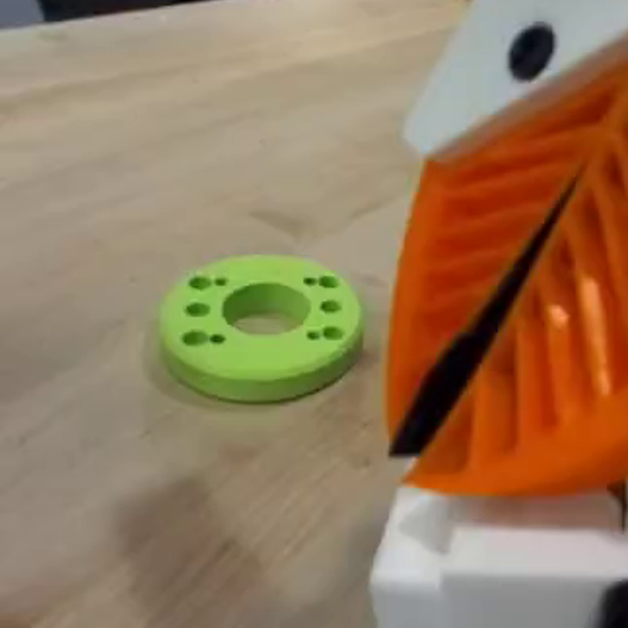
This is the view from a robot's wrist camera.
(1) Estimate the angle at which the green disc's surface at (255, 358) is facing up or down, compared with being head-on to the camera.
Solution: 44 degrees up
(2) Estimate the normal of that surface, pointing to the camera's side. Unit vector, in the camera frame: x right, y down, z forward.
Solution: (0.03, -0.74, -0.67)
